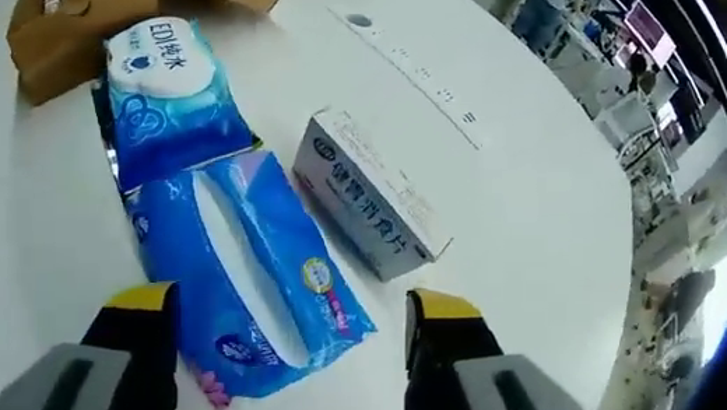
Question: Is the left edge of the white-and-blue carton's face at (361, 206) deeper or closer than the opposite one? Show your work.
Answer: Normal (right, down, forward): x=-0.64, y=0.47, z=-0.61
Result: Deeper.

